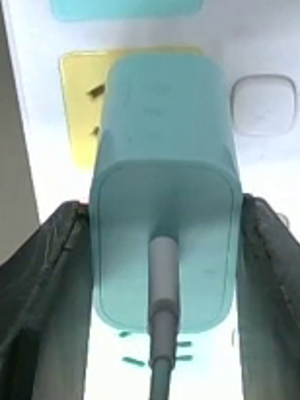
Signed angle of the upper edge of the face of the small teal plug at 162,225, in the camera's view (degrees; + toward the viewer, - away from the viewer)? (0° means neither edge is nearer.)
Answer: 34
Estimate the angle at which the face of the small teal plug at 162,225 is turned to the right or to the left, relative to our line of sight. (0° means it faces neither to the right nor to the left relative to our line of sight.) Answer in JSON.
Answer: {"direction": "right", "degrees": 2}
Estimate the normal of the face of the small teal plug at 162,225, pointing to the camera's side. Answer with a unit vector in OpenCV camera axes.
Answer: x=0.02, y=0.53, z=-0.85
